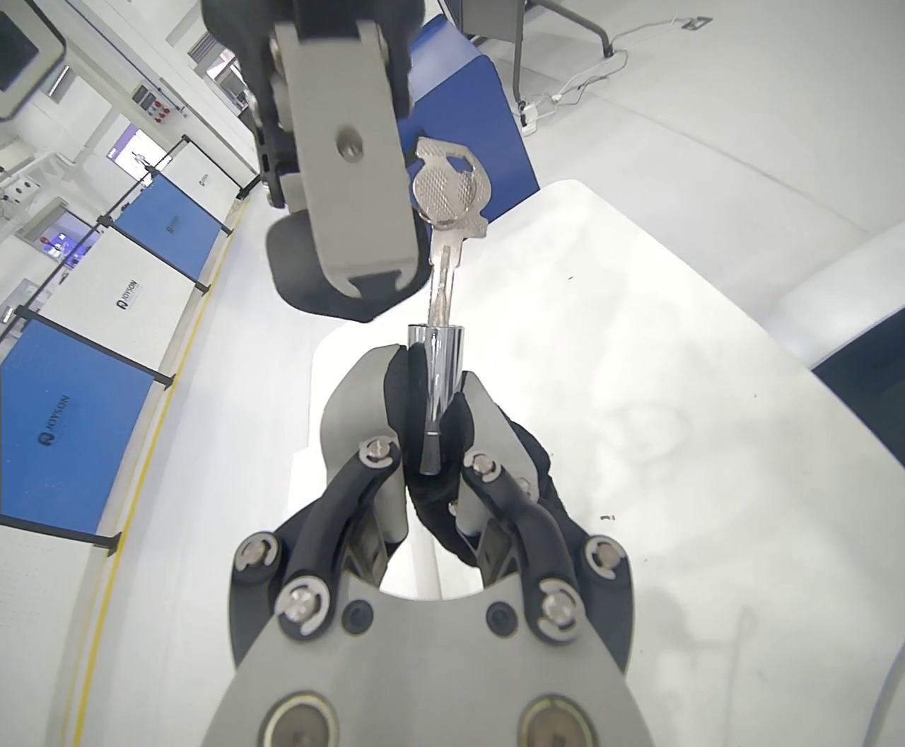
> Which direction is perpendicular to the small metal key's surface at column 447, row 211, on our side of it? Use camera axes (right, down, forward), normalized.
[0.25, 0.07, -0.97]
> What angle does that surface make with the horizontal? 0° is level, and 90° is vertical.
57°
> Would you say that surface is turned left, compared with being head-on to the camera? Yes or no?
no
